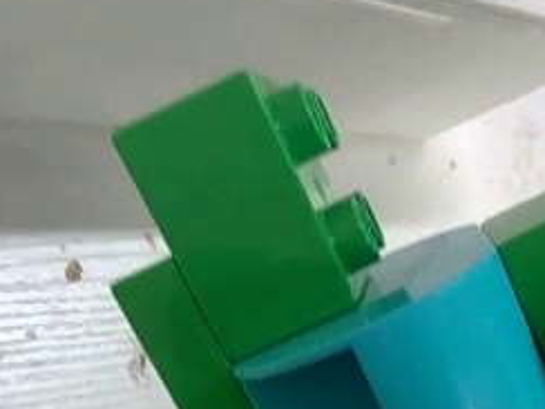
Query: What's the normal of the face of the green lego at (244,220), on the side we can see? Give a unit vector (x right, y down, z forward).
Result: (-0.17, 0.01, -0.99)
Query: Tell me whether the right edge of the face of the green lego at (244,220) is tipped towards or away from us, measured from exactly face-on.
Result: towards us
